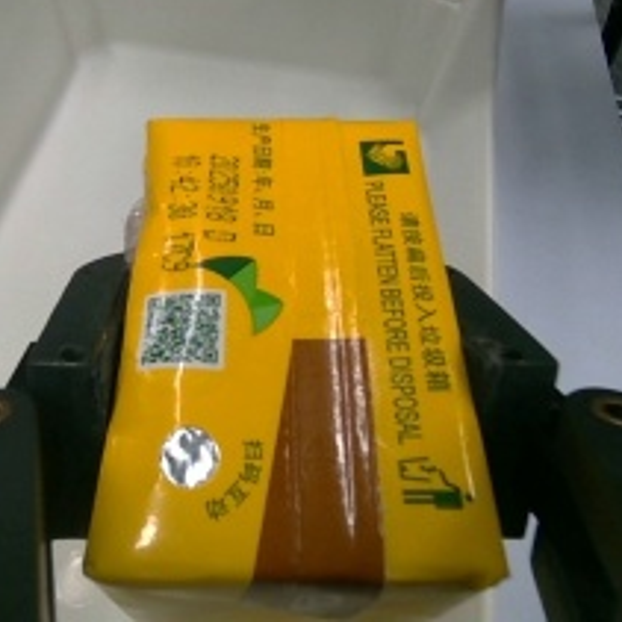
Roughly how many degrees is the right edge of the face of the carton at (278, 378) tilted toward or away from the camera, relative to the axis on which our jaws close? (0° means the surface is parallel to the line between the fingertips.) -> 2° toward the camera.
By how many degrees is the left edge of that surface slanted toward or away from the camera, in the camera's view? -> 4° toward the camera.
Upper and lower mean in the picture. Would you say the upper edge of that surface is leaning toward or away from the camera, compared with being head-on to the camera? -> Away from the camera.
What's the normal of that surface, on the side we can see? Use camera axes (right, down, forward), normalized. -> [0.11, -0.50, -0.86]
